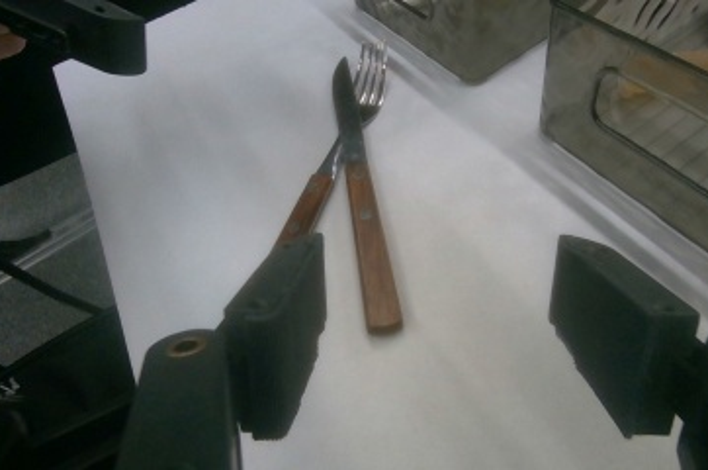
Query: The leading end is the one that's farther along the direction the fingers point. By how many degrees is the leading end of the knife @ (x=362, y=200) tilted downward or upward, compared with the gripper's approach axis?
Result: 38 degrees up
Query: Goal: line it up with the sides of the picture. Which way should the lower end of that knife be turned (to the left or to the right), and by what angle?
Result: turn it 10 degrees left
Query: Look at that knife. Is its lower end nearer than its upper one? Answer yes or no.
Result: yes
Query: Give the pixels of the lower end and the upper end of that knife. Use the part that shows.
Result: (x=387, y=333) and (x=337, y=60)
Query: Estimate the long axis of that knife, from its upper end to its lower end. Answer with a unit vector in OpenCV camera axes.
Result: [0.13, 0.80, -0.58]
